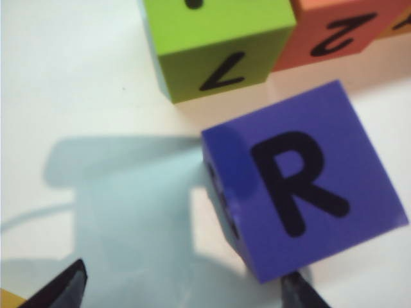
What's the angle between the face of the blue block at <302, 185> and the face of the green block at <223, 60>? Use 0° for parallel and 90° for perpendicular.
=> 89 degrees
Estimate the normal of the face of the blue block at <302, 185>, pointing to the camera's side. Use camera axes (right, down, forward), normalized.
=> x=0.02, y=-0.18, z=-0.98
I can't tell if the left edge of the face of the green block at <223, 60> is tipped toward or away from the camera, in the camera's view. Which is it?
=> toward
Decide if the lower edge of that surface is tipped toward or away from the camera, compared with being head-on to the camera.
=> away
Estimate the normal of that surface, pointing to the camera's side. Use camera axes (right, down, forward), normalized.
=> x=0.25, y=0.96, z=-0.15
